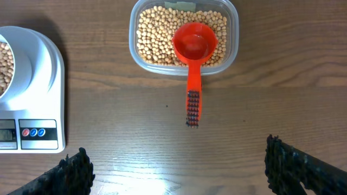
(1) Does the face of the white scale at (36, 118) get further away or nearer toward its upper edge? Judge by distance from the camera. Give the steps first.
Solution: Normal (right, down, forward): [0.00, 0.12, -0.99]
Result: Nearer.
